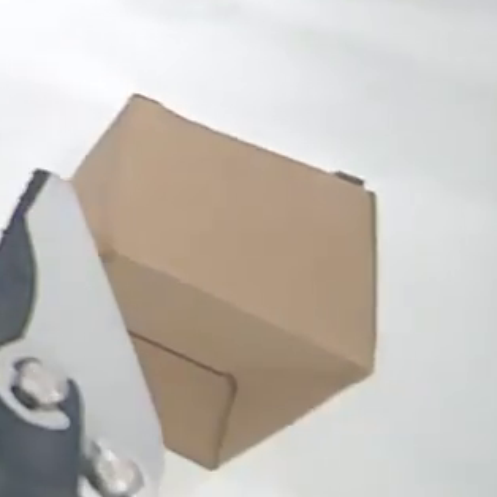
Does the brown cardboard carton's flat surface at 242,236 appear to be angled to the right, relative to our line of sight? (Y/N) Y
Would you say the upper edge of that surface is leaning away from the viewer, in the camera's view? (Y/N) Y
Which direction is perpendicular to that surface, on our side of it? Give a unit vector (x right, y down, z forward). x=0.51, y=-0.56, z=-0.66
